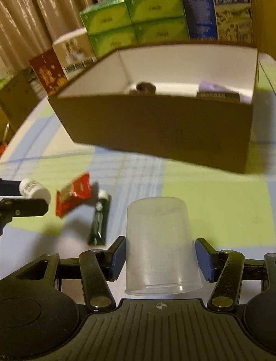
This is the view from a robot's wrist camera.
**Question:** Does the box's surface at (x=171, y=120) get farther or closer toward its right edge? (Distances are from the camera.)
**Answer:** Closer.

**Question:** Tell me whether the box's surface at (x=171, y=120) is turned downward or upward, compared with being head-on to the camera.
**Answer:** Down.

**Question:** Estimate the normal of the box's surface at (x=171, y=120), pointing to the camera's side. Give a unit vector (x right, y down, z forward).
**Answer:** x=-0.44, y=0.79, z=-0.43

